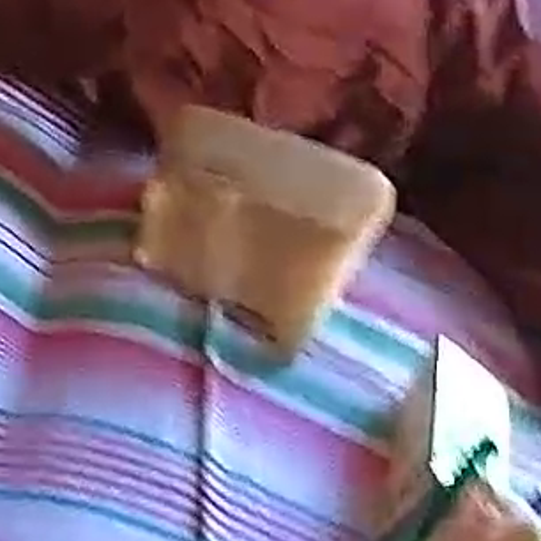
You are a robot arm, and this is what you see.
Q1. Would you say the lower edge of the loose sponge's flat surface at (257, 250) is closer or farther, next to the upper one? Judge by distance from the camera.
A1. farther

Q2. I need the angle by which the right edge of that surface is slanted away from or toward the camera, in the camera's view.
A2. toward by 4 degrees

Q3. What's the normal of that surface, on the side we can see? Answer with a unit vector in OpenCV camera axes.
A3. [-0.06, 0.49, -0.87]

